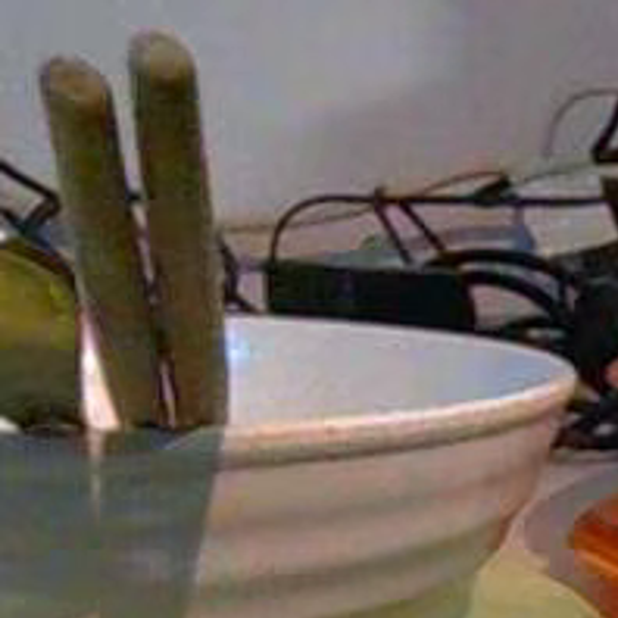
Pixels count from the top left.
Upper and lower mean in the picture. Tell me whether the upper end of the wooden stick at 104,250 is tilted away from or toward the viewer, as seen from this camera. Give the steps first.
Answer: Ends: upper 50,56; lower 149,423
Axis, lower to upper (right, down, forward): (-0.08, -0.94, -0.33)
Result: Toward the viewer.
